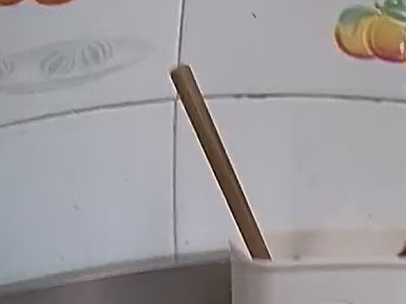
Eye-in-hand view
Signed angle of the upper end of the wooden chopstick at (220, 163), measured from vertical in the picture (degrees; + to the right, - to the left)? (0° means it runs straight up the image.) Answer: -24
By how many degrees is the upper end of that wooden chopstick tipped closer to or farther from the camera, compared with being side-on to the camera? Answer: 25° closer to the camera
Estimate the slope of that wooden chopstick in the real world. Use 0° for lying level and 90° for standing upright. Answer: 60°
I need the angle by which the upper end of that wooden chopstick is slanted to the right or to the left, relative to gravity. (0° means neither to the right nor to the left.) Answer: 22° to the left
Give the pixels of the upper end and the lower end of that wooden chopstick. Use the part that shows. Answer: (177, 65) and (263, 262)
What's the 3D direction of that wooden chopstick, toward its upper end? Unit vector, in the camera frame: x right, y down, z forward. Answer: (-0.39, -0.84, -0.38)
